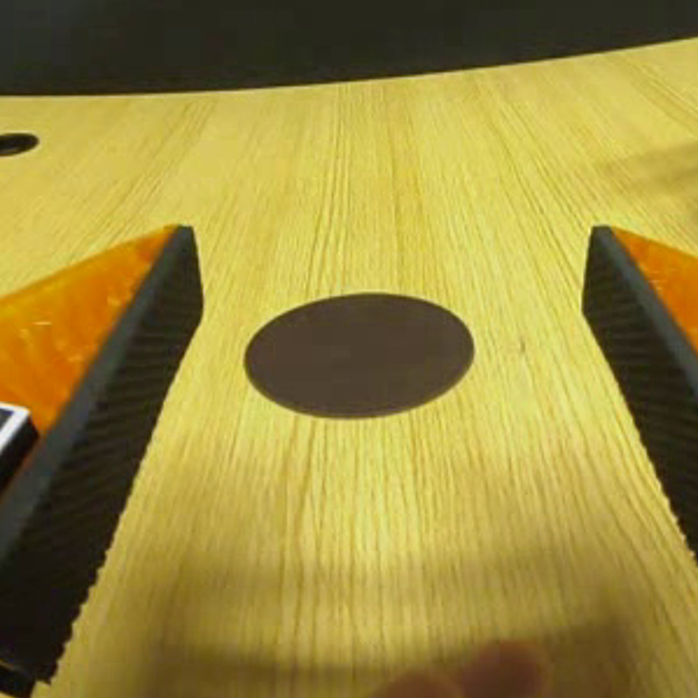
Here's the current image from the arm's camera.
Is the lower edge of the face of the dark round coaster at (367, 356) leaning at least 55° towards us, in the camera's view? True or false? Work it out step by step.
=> Normal (right, down, forward): (-0.11, -0.71, -0.69)
Result: false
